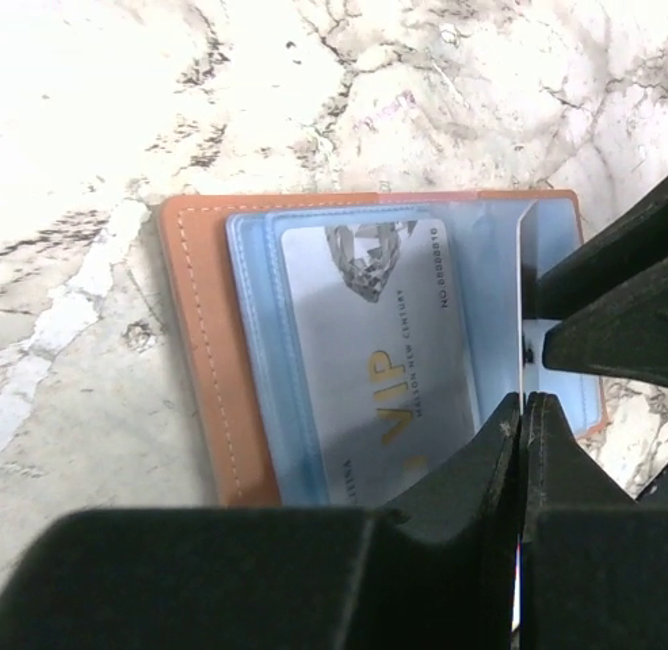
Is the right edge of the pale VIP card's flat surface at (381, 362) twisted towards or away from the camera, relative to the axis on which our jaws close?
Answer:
away
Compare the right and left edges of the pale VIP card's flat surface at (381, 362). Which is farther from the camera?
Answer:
right
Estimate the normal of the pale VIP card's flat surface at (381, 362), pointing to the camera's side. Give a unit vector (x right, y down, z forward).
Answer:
x=0.52, y=-0.01, z=-0.86
